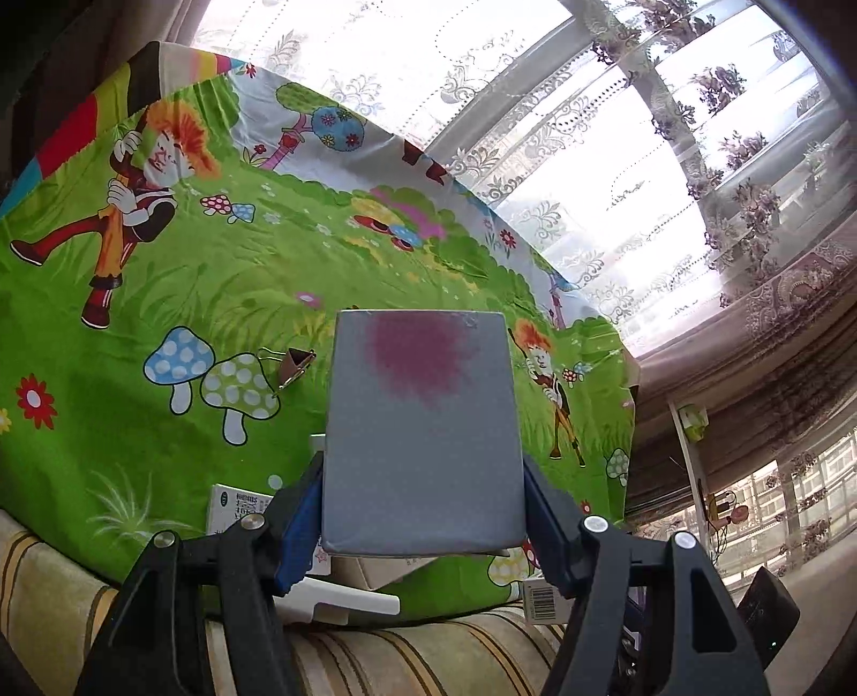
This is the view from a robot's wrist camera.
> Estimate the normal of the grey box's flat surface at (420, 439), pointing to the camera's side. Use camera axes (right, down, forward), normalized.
[0.13, -0.45, -0.88]
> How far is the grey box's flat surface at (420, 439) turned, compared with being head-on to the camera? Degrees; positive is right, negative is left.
7
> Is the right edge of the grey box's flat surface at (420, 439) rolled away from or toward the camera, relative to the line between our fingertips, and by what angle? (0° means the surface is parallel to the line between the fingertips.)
Away from the camera by 6 degrees.
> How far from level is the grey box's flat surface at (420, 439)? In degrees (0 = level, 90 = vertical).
33 degrees.
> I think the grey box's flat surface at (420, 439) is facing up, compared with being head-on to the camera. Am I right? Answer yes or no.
Yes.
